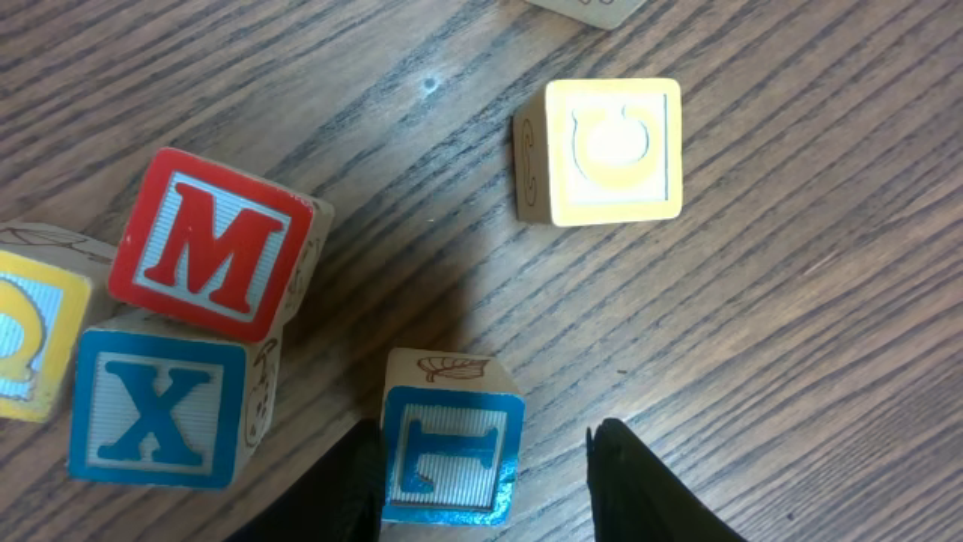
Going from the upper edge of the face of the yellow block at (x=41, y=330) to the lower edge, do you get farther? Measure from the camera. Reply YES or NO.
YES
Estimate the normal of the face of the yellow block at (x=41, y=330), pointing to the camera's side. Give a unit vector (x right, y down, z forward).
x=0.15, y=0.10, z=-0.98
